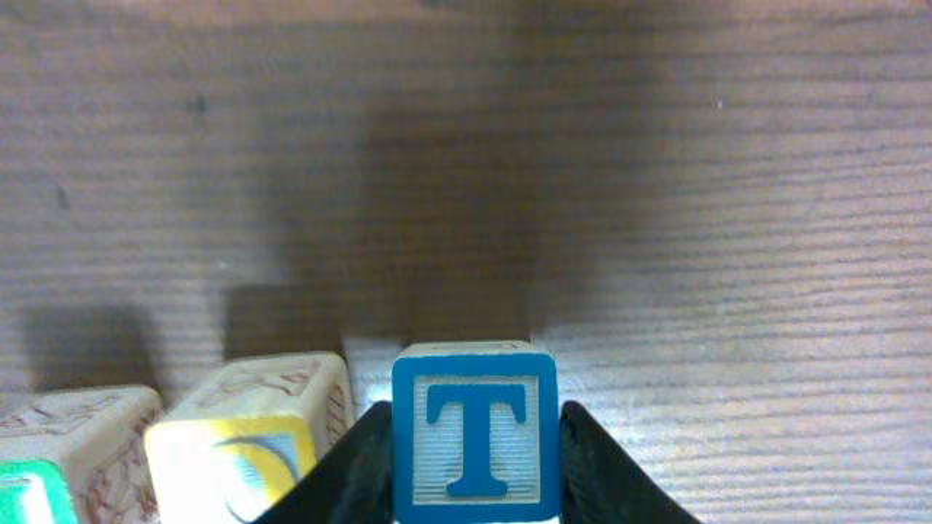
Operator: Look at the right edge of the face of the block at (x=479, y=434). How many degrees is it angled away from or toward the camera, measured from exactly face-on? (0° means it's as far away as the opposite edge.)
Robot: 0°
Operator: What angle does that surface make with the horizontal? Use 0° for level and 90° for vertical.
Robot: 20°
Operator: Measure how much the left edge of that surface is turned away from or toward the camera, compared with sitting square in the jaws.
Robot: 1° away
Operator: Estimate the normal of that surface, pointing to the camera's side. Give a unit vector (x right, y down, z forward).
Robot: x=-0.03, y=-0.15, z=-0.99
